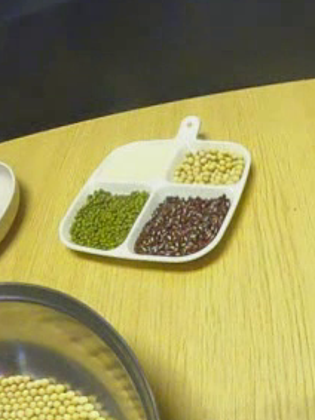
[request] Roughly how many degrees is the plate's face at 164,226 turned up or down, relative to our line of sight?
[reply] Up by 43°.
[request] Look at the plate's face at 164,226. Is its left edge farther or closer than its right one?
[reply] Farther.
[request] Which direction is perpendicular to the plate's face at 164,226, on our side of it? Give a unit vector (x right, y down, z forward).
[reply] (-0.31, -0.68, -0.66)
